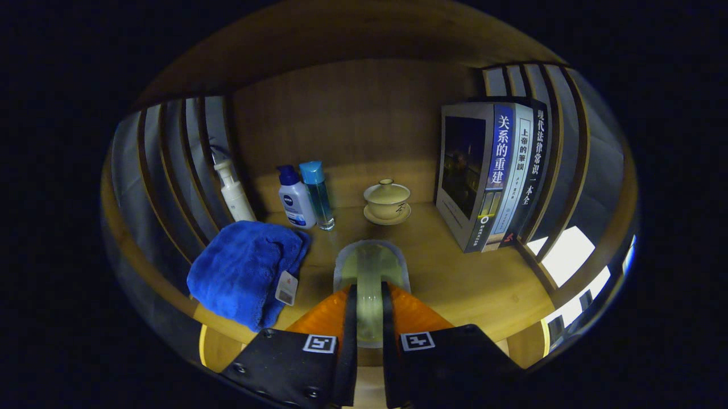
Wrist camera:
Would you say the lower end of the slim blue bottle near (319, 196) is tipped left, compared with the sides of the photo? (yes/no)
No
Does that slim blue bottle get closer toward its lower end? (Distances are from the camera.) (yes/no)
No
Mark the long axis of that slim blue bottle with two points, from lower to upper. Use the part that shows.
(330, 231) and (309, 161)
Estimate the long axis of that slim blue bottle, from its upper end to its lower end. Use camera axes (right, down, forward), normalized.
x=0.10, y=0.82, z=0.56
